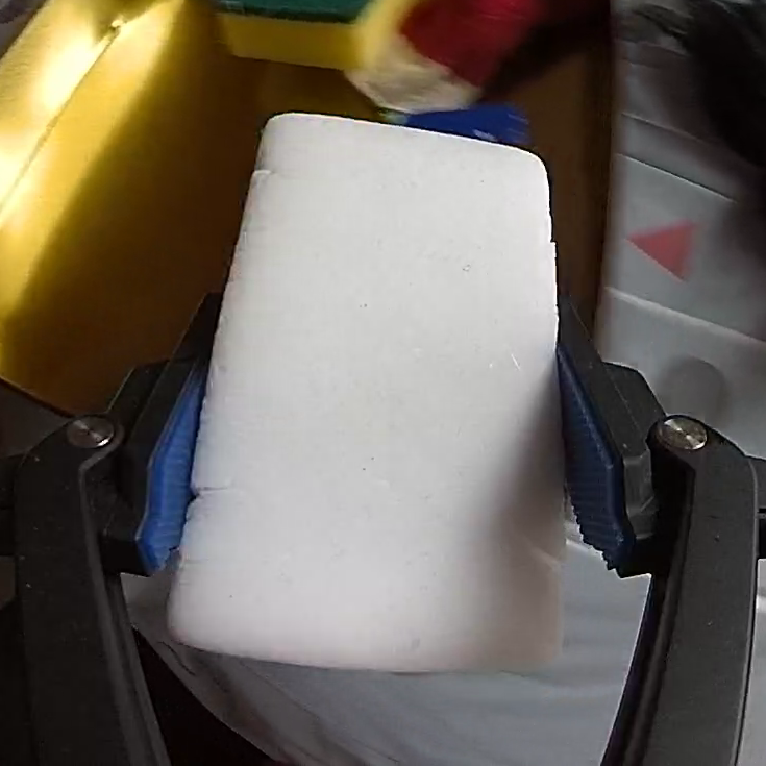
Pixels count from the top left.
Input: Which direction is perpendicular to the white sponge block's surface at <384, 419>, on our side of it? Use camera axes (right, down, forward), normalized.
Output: (0.12, -0.29, -0.95)
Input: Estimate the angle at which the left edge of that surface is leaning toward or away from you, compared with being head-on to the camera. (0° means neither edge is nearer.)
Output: Toward me by 7 degrees.
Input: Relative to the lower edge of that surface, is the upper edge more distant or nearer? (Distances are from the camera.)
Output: More distant.
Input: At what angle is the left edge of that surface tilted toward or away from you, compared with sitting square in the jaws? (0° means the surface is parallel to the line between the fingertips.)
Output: Toward me by 7 degrees.
